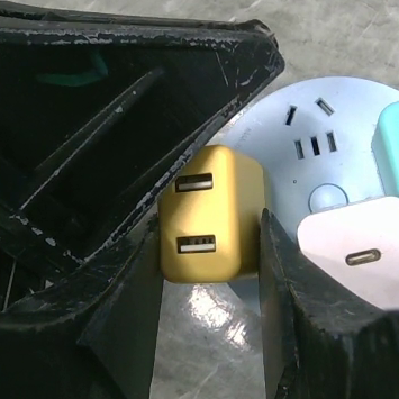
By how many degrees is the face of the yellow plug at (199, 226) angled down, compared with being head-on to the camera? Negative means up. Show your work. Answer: Normal (right, down, forward): [-0.28, -0.08, -0.96]
Result: -1
